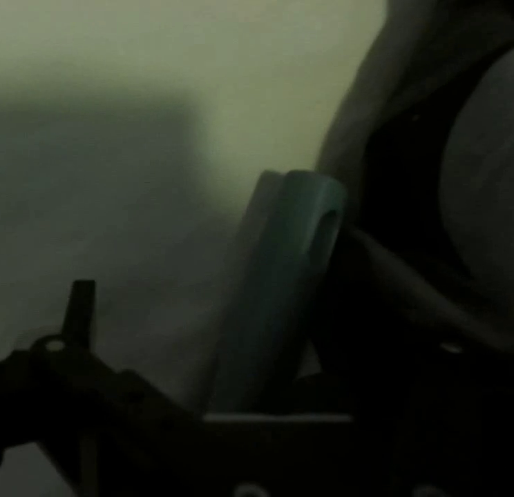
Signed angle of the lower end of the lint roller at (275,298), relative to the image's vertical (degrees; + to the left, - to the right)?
18
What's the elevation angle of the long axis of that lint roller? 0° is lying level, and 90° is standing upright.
6°.
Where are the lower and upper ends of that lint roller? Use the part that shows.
(234,423) and (317,172)
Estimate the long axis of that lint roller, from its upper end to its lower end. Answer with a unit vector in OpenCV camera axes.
[-0.30, 0.95, -0.04]
